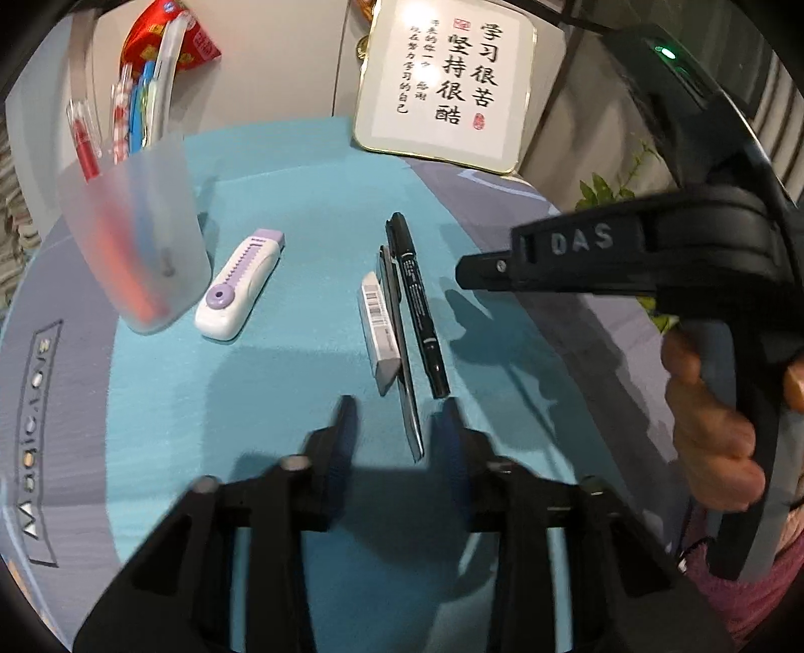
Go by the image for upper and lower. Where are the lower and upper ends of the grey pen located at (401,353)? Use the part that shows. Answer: (418,461) and (385,245)
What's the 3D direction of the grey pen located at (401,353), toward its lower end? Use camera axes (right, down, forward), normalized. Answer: x=0.14, y=0.85, z=-0.51
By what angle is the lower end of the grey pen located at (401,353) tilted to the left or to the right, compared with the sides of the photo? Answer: Right by 9 degrees
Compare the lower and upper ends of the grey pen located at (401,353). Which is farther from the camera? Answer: Upper
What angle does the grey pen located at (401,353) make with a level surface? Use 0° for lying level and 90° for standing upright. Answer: 4 degrees
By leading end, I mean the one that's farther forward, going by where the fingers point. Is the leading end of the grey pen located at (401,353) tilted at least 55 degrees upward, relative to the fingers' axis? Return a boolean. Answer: False
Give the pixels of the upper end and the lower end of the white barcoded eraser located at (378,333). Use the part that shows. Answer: (367,272) and (390,394)
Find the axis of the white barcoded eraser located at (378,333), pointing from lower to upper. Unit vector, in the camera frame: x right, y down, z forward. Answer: x=-0.20, y=-0.83, z=0.52
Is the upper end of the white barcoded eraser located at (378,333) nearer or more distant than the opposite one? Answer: More distant
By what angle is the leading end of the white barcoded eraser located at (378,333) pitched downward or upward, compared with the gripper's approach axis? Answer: Up by 43 degrees
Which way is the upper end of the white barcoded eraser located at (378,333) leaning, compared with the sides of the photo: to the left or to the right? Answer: Left
